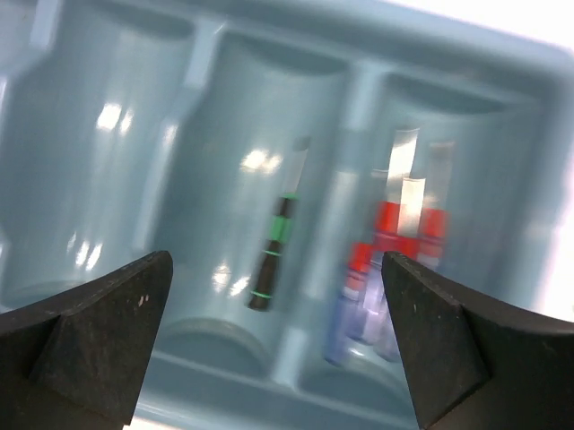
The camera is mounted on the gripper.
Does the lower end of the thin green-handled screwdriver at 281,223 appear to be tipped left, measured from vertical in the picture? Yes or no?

Yes.

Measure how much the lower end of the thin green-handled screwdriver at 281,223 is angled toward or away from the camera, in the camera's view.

2 degrees toward the camera.

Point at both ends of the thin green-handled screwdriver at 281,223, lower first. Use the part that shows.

258,310 and 304,136

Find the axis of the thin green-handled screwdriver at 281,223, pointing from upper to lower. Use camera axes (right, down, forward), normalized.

x=-0.25, y=0.97, z=-0.05

